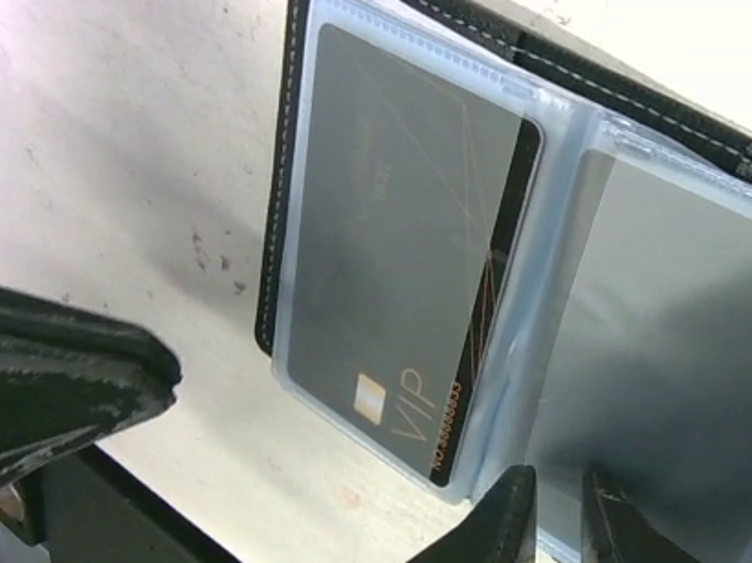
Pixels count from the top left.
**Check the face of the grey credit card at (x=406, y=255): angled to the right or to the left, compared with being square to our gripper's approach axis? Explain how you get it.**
Normal (right, down, forward): [-0.71, 0.24, -0.66]
Fingers: [0.18, -0.66, 0.73]
Result: left

